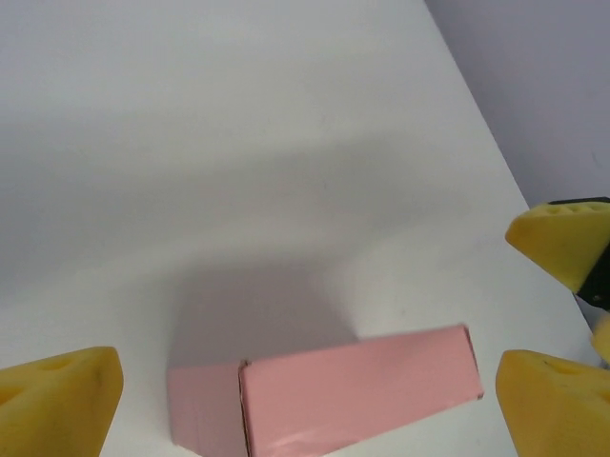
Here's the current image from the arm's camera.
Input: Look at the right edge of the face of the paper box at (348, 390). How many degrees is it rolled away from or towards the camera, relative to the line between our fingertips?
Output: away by 33 degrees
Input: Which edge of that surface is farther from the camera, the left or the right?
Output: right
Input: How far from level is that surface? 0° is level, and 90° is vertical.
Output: 1 degree
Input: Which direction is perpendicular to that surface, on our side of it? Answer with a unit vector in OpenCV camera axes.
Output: (0.54, -0.31, -0.78)
